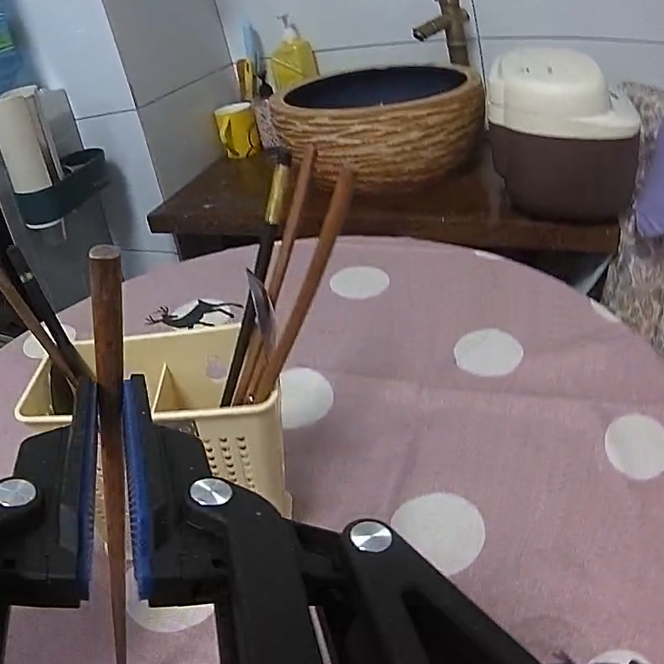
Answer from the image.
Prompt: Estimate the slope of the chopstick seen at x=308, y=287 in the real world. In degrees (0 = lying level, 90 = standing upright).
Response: 63 degrees

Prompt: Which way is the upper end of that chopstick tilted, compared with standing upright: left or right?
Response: right

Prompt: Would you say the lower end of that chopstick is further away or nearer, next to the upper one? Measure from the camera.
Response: further away

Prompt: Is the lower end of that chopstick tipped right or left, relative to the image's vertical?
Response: left

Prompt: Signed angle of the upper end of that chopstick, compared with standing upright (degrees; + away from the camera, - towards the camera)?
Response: 1

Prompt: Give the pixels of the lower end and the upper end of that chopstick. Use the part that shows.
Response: x=258, y=401 and x=352, y=169

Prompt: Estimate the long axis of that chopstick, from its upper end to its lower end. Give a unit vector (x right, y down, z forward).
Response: x=-0.38, y=0.78, z=0.50

